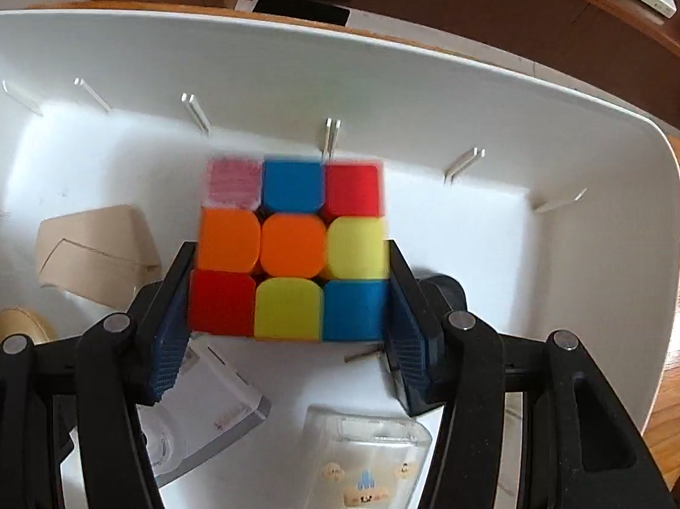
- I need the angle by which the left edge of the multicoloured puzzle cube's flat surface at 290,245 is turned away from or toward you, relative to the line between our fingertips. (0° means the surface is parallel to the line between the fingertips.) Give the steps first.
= Normal (right, down, forward): [0.12, -0.16, -0.98]
Line between the fingertips: [0.99, -0.02, 0.14]
Result: Away by 1 degree
